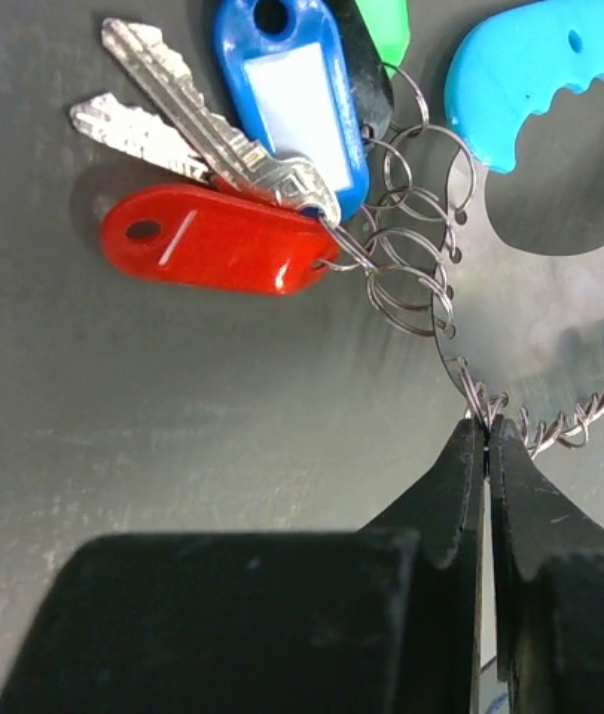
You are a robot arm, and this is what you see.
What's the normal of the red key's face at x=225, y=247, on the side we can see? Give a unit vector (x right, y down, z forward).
[0.43, 0.58, -0.69]
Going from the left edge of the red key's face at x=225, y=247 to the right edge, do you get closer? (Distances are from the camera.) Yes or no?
no
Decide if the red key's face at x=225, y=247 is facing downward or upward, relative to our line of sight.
down
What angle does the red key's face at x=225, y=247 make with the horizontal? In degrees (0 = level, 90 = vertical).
14 degrees
